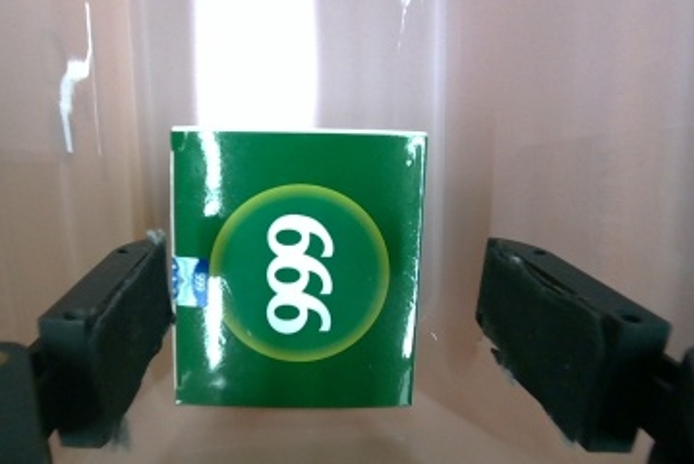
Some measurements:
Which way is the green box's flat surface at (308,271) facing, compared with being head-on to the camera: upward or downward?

Downward

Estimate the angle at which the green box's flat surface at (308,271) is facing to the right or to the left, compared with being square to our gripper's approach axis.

0°

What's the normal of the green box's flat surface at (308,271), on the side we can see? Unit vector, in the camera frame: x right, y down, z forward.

x=0.15, y=0.13, z=-0.98

